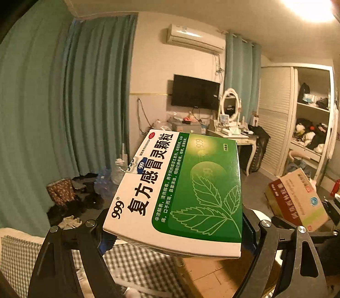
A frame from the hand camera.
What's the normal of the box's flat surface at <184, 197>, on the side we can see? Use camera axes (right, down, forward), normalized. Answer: [-0.04, -0.69, -0.72]
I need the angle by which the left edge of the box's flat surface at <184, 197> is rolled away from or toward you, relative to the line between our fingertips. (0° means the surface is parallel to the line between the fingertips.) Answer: 1° away from me
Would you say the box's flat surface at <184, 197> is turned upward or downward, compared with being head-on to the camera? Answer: upward
